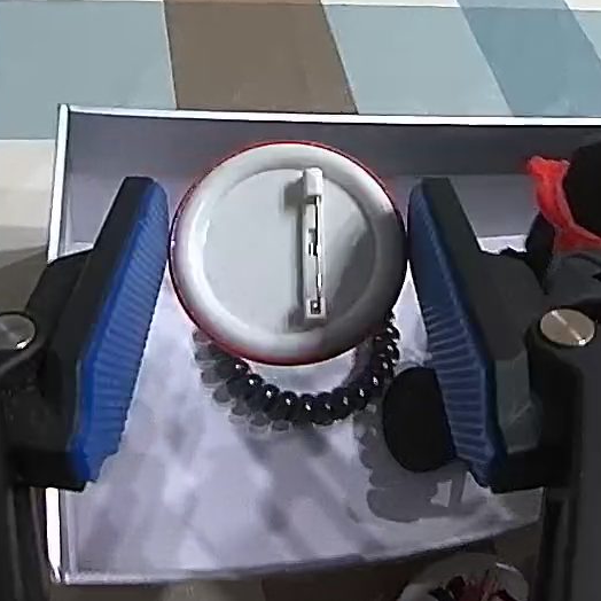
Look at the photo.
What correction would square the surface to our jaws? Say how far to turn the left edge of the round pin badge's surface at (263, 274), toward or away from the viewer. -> 0 deg.
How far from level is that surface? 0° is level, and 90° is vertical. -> 17 deg.
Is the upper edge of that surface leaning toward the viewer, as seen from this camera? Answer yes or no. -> No.
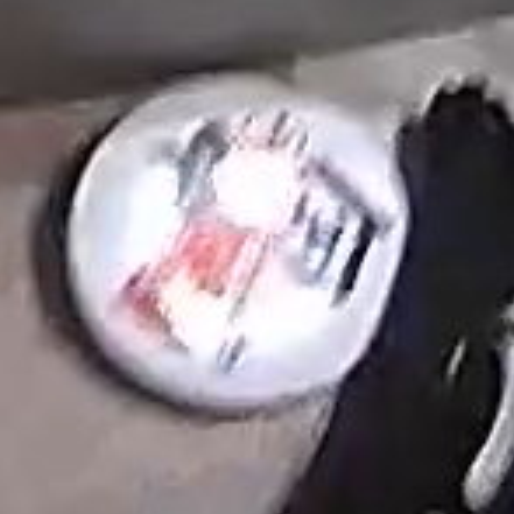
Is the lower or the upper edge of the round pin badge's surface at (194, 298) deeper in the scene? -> Upper.
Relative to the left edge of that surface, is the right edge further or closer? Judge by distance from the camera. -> Further.
